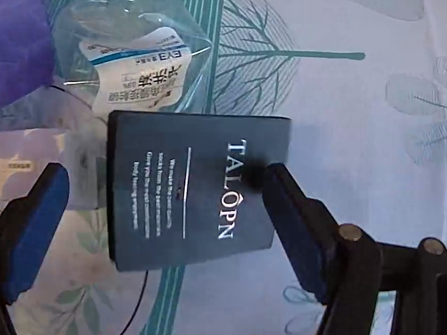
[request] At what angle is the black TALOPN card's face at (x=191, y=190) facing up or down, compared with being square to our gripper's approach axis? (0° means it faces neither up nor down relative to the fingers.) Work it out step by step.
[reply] Normal (right, down, forward): (0.42, 0.26, -0.87)
Fingers: (-0.17, -0.50, 0.85)
Result: 14 degrees up.
